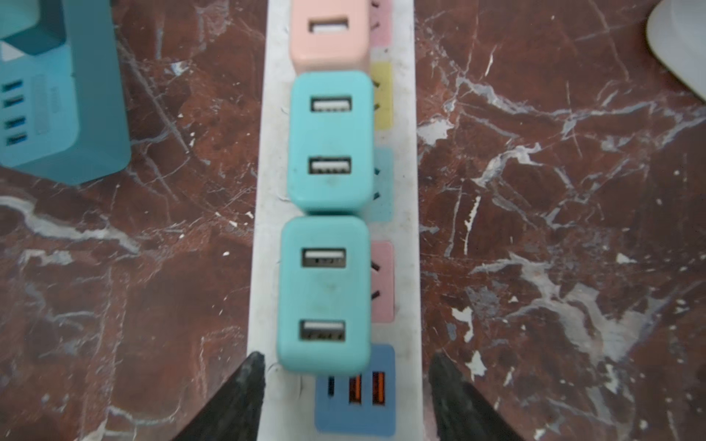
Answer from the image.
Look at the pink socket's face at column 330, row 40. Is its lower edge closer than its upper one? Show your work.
Normal (right, down, forward): x=-0.06, y=-0.16, z=-0.99
Result: yes
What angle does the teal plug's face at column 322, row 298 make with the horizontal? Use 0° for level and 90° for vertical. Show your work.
Normal (right, down, forward): x=-0.06, y=-0.14, z=-0.99
Up: x=-0.04, y=-0.14, z=-0.99
Result: 1°
